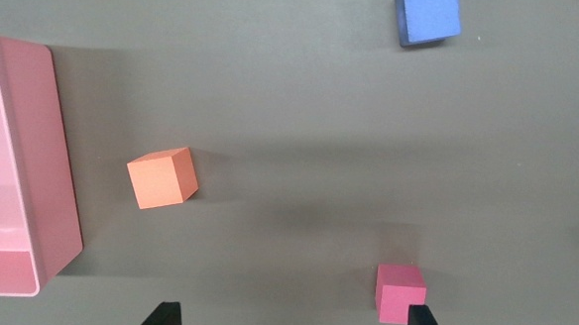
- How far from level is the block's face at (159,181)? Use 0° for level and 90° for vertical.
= 3°
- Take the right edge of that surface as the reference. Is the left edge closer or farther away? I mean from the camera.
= Farther away
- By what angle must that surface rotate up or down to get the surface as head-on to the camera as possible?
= Turn it 15° up
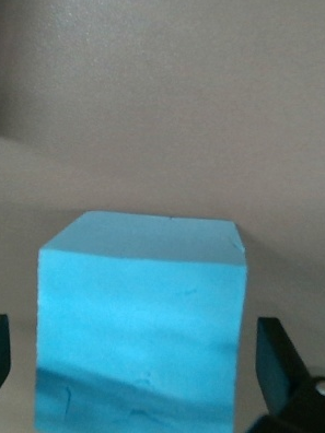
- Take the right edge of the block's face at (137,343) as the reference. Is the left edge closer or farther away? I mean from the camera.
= Farther away
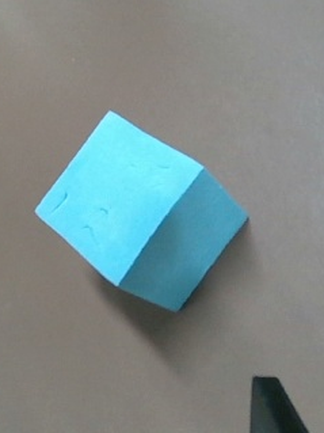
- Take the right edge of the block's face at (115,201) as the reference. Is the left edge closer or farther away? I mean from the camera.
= Farther away
